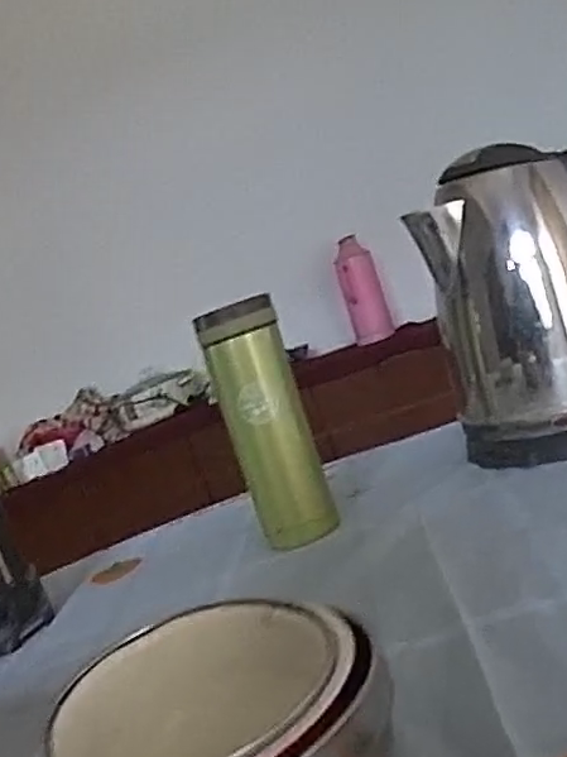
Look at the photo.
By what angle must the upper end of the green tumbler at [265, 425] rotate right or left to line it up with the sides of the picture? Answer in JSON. {"turn": "right", "degrees": 19}
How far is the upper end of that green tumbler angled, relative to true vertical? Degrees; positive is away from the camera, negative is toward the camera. 1
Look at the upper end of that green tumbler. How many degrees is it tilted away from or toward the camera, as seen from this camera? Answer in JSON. {"direction": "toward", "degrees": 6}
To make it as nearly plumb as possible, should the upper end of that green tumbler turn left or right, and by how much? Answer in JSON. {"turn": "none", "degrees": 0}
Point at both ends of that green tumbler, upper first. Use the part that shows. [226, 306] and [309, 543]
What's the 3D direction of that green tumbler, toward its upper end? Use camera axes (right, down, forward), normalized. x=-0.33, y=-0.94, z=-0.06
